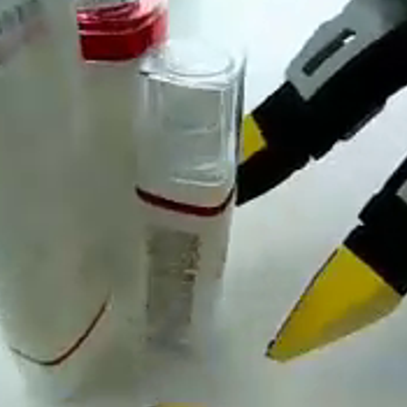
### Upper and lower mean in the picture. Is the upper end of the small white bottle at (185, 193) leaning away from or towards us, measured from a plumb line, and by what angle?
away by 2 degrees

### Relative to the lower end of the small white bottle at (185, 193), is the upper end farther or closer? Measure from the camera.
closer

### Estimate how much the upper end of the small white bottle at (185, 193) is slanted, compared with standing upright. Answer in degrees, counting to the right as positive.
-1

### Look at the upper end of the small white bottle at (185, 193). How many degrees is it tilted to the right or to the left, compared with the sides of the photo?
right by 3 degrees

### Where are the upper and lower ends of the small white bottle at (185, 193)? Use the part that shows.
(190, 40) and (173, 346)

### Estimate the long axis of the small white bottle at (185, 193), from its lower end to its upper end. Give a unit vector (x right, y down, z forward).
(0.07, -0.79, -0.61)

